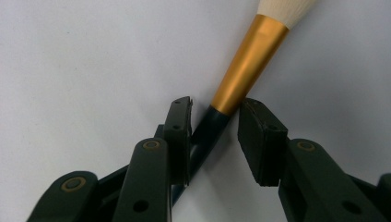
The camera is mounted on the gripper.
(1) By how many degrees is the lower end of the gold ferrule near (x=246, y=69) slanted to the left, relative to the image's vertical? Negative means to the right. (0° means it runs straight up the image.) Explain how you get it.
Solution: Ends: lower (x=220, y=111); upper (x=275, y=19)
Result: 31
